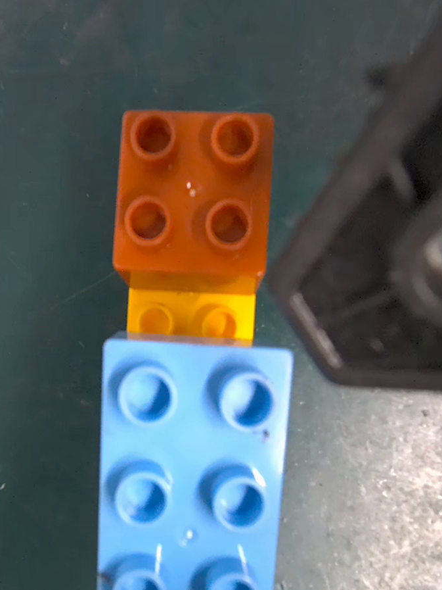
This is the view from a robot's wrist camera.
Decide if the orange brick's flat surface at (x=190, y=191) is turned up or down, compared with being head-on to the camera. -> up
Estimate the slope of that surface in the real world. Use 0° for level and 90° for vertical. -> 3°
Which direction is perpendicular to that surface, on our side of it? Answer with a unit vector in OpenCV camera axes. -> (0.05, -0.13, -0.99)
